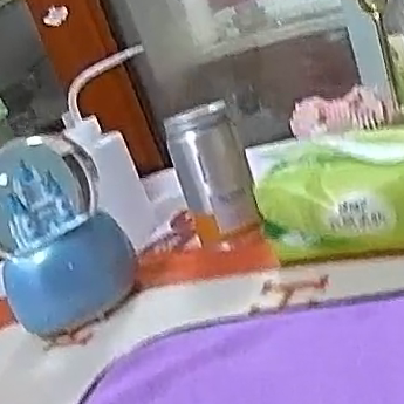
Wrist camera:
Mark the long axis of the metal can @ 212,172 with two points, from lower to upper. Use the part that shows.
234,237 and 191,108
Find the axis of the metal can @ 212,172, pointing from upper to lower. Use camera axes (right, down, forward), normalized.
x=0.33, y=0.94, z=0.12
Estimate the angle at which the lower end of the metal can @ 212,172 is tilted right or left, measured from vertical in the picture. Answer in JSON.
{"direction": "right", "degrees": 18}
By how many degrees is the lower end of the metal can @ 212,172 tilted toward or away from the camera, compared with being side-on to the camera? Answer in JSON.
{"direction": "away", "degrees": 5}
